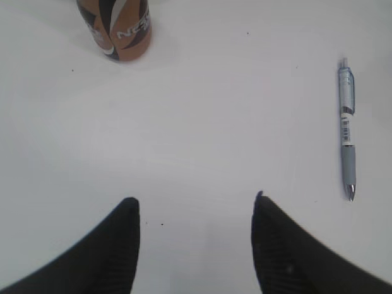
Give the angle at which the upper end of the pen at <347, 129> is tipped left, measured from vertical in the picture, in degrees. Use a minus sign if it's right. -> 2
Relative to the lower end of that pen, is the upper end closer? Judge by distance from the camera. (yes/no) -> No
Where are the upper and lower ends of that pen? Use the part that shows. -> <345, 58> and <349, 200>
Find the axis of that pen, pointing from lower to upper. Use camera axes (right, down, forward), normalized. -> x=0.05, y=-0.99, z=0.13
